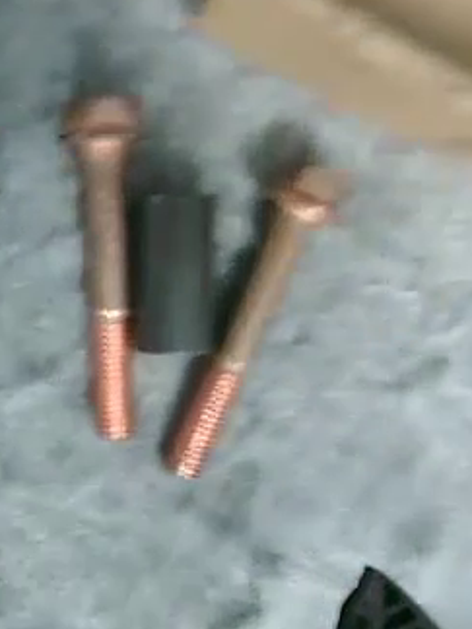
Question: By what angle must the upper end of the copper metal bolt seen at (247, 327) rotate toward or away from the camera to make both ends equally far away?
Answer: turn it 4° away from the camera

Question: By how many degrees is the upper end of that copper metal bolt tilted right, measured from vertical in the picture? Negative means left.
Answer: 24

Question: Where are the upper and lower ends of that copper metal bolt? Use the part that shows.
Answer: (319, 166) and (180, 476)

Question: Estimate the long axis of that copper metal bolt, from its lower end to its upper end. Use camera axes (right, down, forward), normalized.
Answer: (0.39, -0.92, -0.06)

